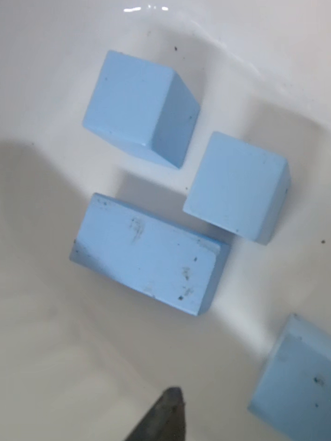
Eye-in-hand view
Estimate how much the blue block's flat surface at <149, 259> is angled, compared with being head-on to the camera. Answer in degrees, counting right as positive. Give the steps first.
Normal (right, down, forward): [-0.41, -0.08, -0.91]
Result: -27
